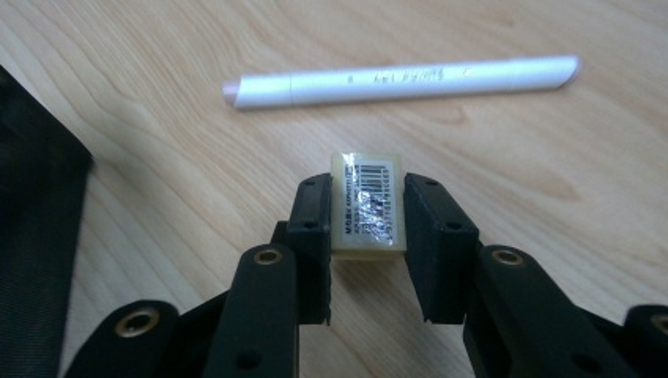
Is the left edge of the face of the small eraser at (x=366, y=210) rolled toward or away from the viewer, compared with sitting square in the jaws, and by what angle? 0°
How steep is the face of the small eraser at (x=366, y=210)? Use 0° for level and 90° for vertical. 2°
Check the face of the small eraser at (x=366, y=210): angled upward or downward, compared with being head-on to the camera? upward
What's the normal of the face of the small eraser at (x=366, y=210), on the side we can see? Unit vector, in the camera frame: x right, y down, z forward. (0.01, -0.41, -0.91)
